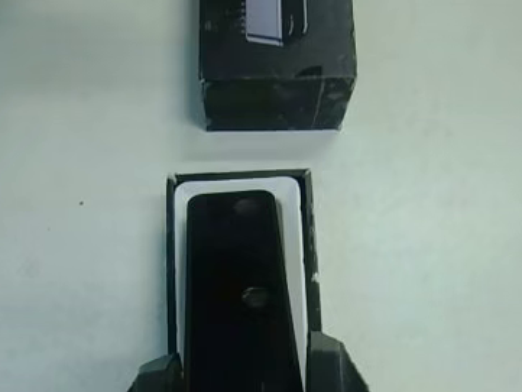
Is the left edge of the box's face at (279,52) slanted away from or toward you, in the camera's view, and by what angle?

3° toward

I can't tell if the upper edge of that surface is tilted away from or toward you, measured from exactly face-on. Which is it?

away

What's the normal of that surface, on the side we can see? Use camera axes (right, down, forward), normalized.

(0.01, -0.49, -0.87)

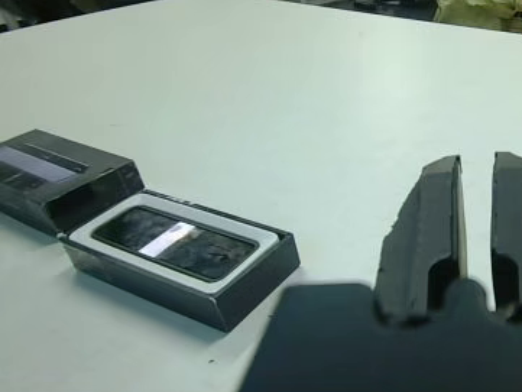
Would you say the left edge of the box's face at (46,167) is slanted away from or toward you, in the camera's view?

away

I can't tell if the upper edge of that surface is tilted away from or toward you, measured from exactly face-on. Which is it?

away

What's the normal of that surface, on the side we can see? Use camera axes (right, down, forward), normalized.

(-0.22, -0.82, -0.53)

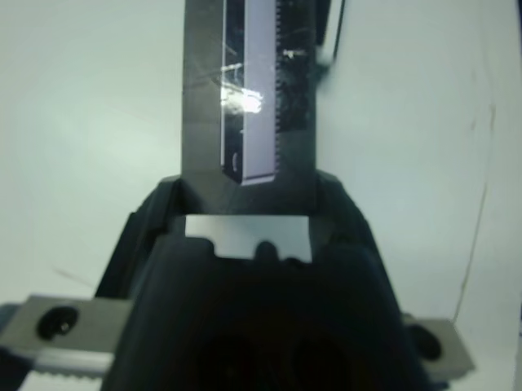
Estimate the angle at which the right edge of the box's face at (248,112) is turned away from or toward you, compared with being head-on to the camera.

5° toward

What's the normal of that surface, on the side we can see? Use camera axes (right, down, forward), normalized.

(-0.03, -0.03, -1.00)

